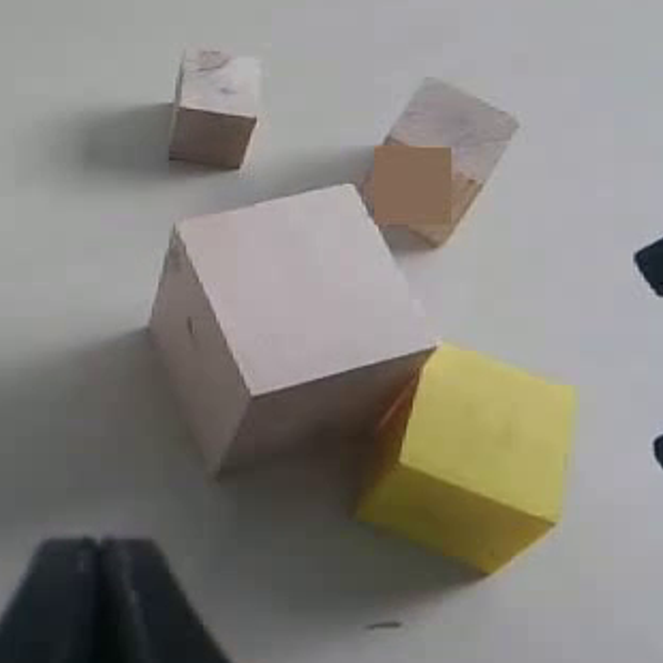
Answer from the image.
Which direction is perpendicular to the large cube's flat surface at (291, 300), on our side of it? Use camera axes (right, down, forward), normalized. [0.29, -0.50, -0.82]
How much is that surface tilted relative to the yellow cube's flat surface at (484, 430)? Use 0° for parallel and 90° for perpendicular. 2 degrees.
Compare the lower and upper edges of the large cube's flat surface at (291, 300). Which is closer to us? The lower edge.
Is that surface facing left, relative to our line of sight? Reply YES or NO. NO
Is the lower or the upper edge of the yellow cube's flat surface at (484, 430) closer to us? The lower edge.
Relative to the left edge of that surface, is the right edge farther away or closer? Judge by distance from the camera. Farther away.
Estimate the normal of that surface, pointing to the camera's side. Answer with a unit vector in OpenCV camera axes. [0.26, -0.50, -0.83]
